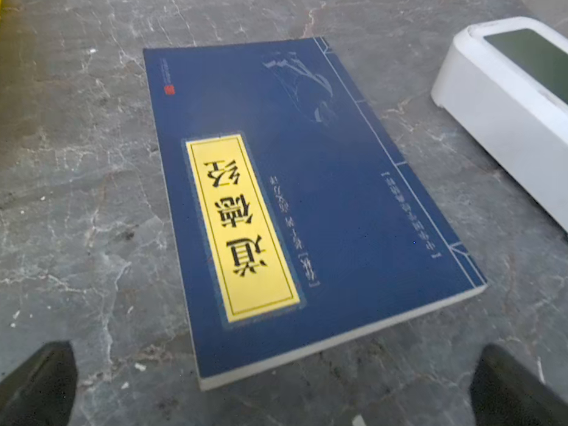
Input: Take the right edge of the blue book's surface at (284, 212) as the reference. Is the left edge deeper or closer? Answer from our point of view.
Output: Closer.
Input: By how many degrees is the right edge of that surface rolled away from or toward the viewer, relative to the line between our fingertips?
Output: Away from the viewer by 6°.
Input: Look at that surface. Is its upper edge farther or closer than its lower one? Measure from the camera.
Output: Farther.
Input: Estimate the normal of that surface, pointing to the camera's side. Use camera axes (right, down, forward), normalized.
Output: [0.13, -0.56, -0.82]
